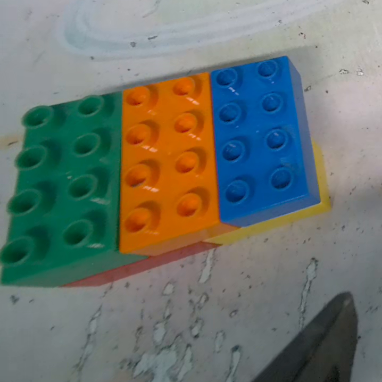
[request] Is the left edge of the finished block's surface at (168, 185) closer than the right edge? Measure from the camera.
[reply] no
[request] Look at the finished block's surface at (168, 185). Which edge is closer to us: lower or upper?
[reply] lower
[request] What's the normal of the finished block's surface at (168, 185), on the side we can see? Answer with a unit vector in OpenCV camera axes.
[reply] (-0.49, -0.22, -0.84)
